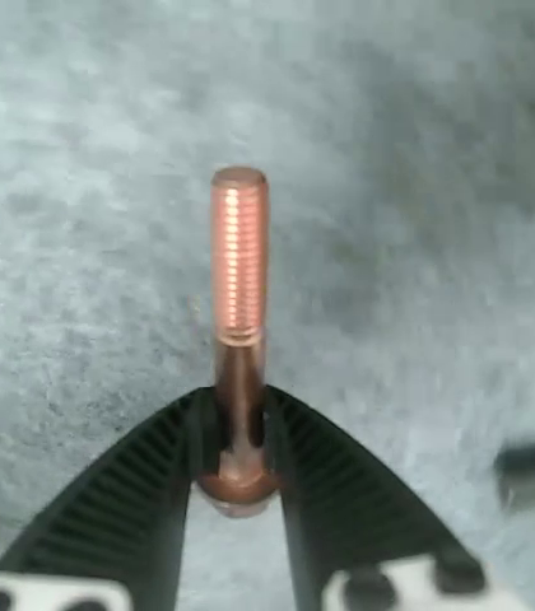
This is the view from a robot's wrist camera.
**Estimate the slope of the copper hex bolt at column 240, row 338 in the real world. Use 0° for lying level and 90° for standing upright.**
2 degrees

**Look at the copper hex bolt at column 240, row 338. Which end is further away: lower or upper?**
lower

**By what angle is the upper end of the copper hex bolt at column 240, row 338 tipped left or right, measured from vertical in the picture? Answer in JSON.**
{"direction": "none", "degrees": 0}

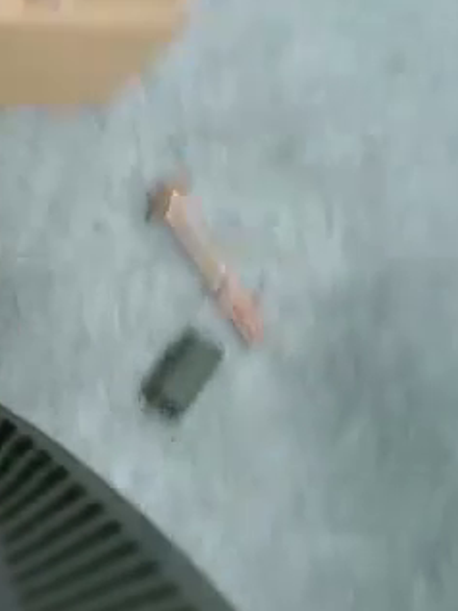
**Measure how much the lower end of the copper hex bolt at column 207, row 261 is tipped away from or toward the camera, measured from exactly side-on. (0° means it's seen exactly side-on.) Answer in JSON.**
{"direction": "away", "degrees": 8}

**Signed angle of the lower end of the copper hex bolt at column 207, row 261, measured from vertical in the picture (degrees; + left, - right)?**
-35

